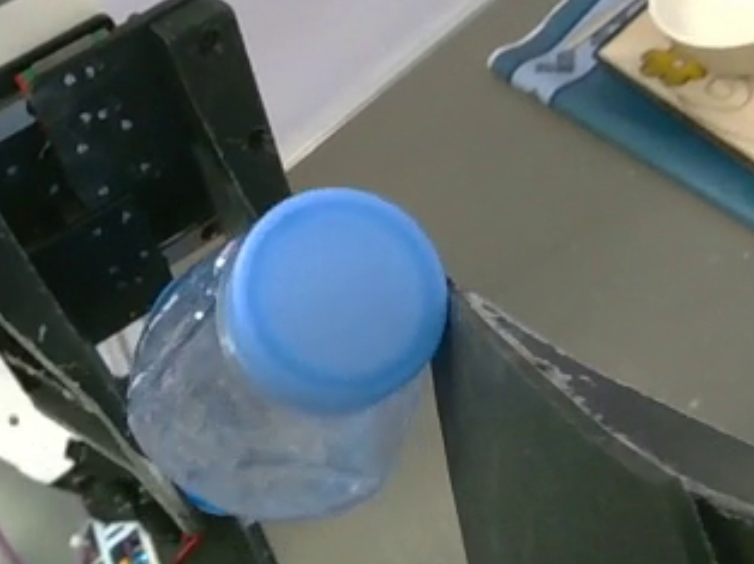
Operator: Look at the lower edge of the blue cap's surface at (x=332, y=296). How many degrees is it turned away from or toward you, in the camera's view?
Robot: Toward me by 9°
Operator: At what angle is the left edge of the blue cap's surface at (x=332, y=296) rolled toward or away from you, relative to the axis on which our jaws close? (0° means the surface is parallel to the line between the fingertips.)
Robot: Away from me by 4°
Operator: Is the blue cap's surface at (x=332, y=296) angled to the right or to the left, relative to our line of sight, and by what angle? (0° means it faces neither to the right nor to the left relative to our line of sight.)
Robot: To the right by 3°
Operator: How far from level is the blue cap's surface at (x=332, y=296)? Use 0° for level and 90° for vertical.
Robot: 38°
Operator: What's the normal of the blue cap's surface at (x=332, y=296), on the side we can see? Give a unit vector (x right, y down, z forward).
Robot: x=0.10, y=-0.17, z=-0.98
